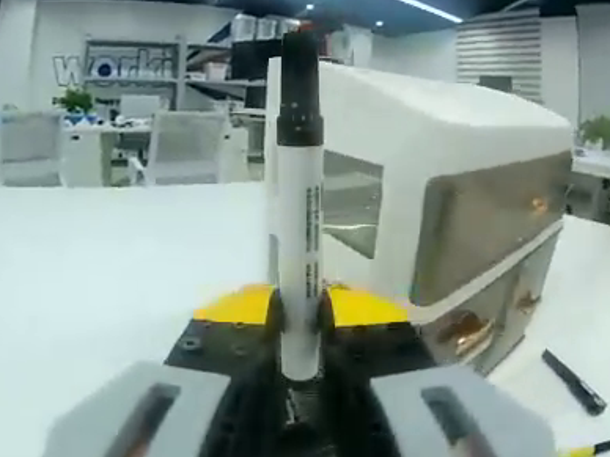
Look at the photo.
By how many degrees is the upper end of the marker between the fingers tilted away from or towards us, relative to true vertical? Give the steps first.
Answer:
Ends: upper (301, 32); lower (298, 383)
Axis, lower to upper (right, down, forward): [0.01, -0.94, -0.35]
Up: [0.05, -0.93, -0.37]
Result: away from us by 1°
